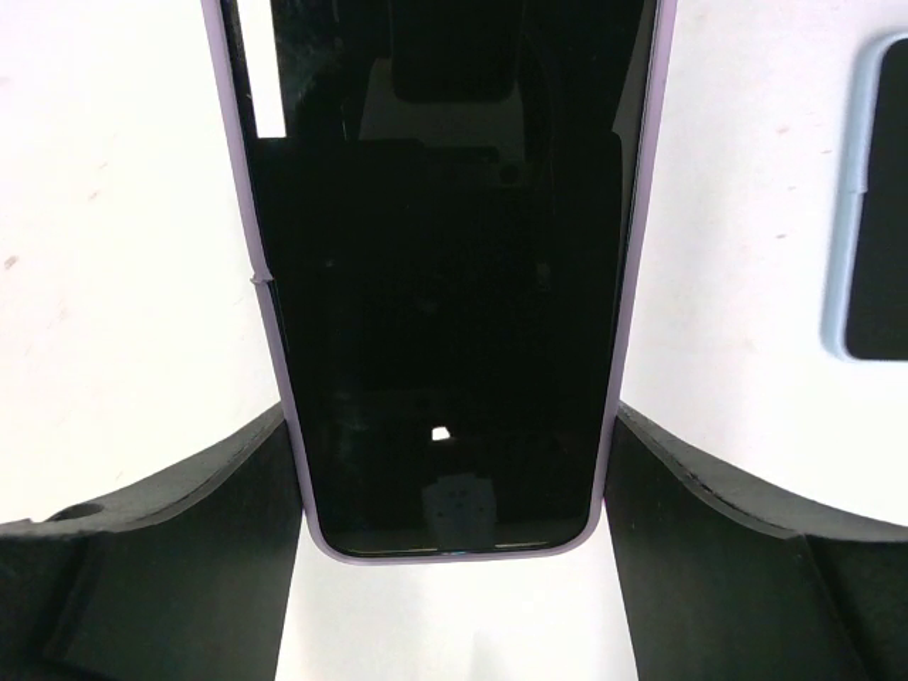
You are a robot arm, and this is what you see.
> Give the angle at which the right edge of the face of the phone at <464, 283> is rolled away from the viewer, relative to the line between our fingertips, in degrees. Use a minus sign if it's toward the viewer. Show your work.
Normal (right, down, forward): (0.04, 0.47, -0.88)
Line between the fingertips: (1.00, -0.01, -0.02)
Result: 3
